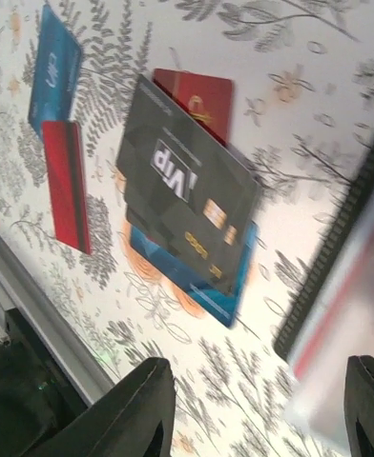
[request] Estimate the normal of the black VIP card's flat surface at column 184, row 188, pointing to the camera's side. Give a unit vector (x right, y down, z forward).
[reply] x=-0.78, y=0.19, z=-0.60
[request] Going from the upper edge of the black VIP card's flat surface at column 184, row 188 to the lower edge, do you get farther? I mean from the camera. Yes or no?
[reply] Yes.
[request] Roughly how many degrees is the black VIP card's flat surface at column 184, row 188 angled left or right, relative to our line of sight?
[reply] Left by 52°.
